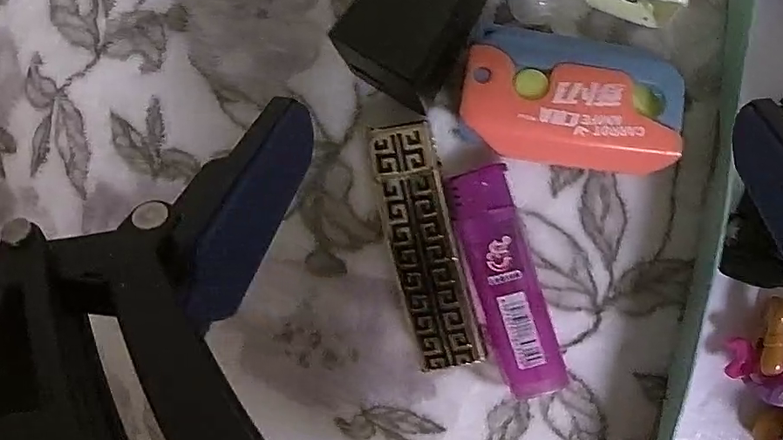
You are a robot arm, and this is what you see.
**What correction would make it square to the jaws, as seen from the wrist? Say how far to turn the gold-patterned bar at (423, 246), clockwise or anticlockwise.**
Turn it 17° clockwise.

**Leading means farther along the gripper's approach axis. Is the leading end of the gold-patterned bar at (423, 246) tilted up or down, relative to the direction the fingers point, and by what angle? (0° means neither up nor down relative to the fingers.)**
50° up.

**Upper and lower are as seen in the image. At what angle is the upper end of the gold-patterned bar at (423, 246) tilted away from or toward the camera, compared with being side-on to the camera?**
5° toward.

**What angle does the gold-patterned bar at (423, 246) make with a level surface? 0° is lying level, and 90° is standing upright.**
0°.

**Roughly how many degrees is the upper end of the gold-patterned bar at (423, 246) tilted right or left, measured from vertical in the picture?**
13° left.

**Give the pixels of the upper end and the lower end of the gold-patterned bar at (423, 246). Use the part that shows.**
(396, 122) and (455, 367)

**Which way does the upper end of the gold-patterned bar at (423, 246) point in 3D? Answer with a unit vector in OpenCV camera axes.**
[-0.19, -0.98, -0.03]

